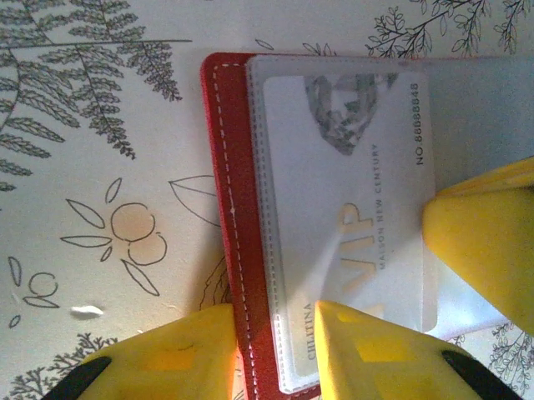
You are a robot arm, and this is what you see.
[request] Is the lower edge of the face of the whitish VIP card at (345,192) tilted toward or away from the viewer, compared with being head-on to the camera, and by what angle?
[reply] Away by 5°.
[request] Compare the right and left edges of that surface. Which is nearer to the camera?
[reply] Left.
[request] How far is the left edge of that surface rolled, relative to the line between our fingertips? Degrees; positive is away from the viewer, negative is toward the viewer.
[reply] -21
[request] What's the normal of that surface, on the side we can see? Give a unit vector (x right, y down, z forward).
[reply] (0.34, 0.09, -0.94)
